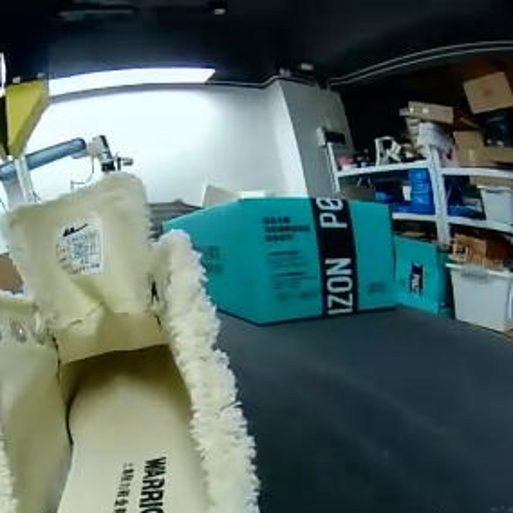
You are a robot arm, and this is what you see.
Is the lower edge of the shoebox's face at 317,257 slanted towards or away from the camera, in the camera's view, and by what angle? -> 2 degrees away.
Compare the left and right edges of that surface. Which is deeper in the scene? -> Right.
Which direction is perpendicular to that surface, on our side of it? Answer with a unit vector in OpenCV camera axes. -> x=0.45, y=0.01, z=-0.89
